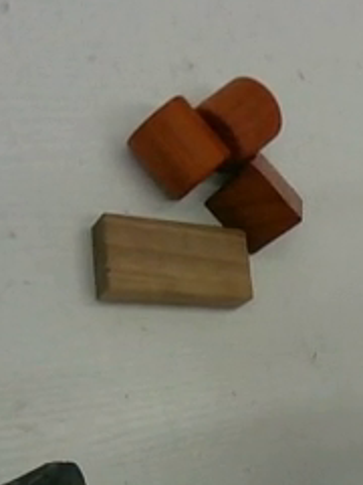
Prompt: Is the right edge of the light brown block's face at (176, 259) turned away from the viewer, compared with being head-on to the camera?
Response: Yes

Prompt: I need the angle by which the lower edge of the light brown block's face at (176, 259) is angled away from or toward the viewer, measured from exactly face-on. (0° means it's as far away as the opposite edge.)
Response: 17 deg toward

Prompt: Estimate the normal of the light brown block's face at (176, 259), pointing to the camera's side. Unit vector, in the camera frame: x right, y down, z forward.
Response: x=0.47, y=-0.28, z=-0.84

